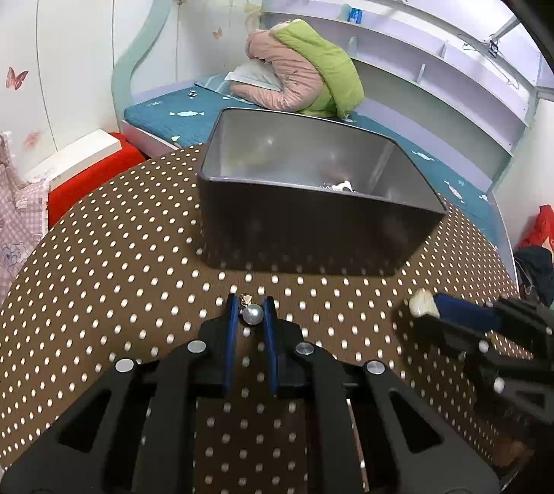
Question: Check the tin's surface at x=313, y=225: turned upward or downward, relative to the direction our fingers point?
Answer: Downward.

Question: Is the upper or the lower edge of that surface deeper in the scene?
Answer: The lower edge.

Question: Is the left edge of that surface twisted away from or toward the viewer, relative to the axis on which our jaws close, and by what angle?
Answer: Away from the viewer by 1 degree.

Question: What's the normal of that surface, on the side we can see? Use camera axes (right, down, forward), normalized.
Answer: [0.05, 0.79, -0.61]

